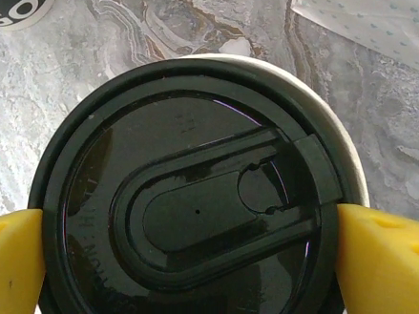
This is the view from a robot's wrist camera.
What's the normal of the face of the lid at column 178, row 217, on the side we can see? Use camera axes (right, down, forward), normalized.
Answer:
[-0.04, -0.22, -0.97]
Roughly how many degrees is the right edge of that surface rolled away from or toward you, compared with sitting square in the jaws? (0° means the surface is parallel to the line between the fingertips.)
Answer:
Toward by 5 degrees.
